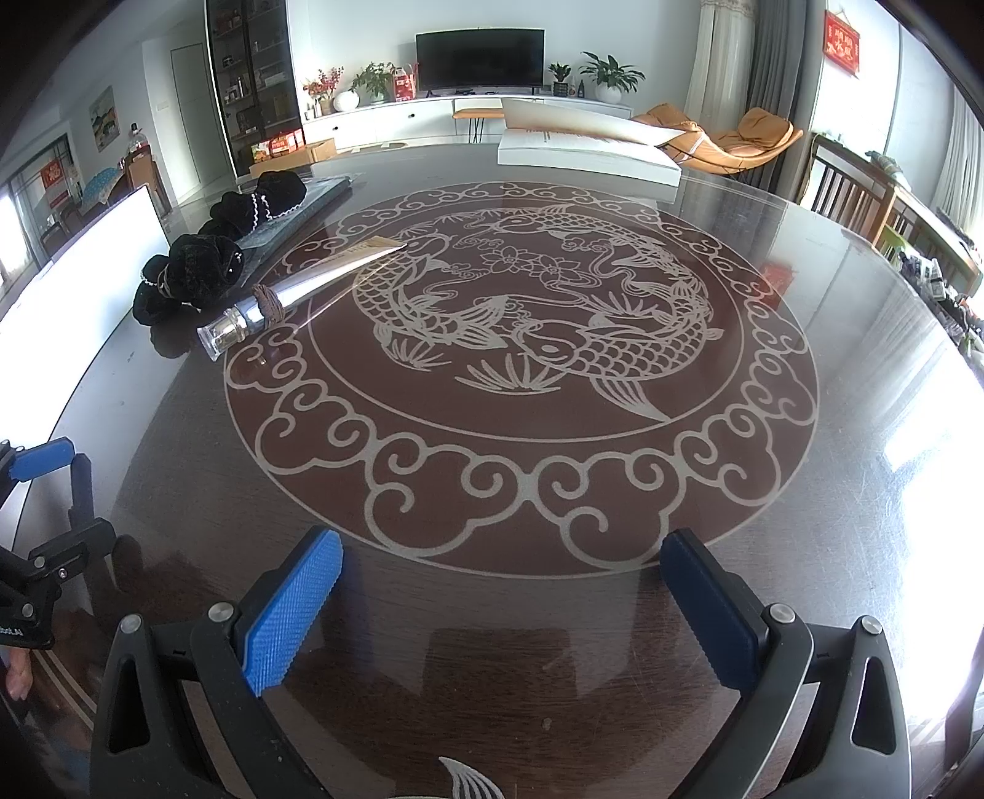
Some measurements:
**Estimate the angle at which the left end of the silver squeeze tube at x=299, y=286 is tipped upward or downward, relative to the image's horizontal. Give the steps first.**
Ends: left x=203, y=346; right x=402, y=237
Result: 29° down

